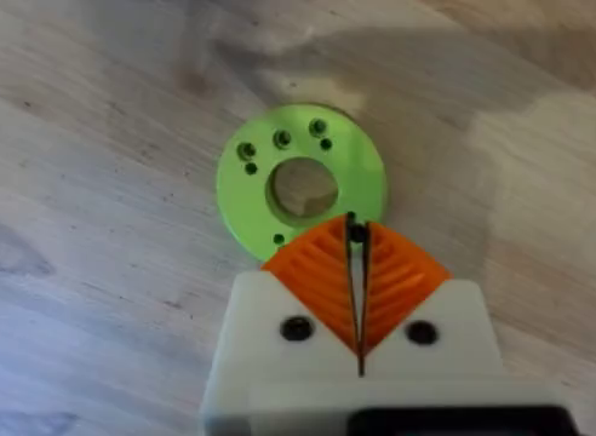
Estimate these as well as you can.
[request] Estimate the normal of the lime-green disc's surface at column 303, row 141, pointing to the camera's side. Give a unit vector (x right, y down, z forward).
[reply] [-0.09, 0.30, -0.95]
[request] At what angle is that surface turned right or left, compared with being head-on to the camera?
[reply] Left by 4 degrees
